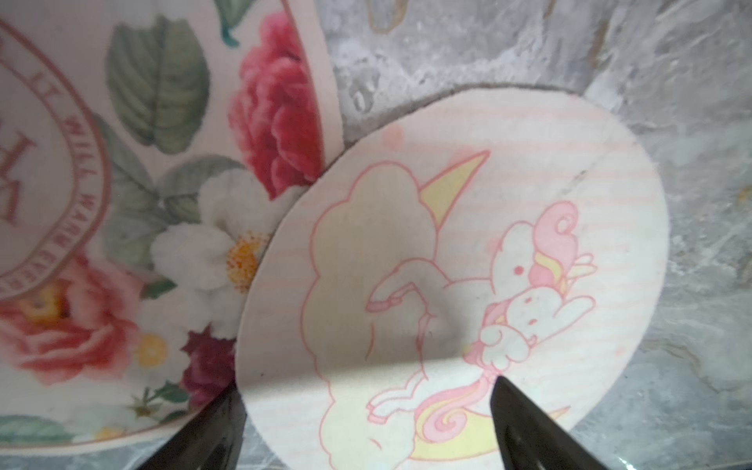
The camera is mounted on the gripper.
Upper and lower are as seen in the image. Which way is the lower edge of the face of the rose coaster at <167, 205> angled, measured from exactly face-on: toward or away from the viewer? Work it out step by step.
Normal (right, down, forward): x=0.21, y=0.35, z=-0.91
Result: away from the viewer

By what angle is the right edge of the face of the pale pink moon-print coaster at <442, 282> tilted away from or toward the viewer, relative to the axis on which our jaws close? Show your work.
Normal (right, down, forward): x=0.20, y=0.36, z=-0.91
Line between the fingertips: x=1.00, y=0.00, z=0.02
Result: away from the viewer by 11°

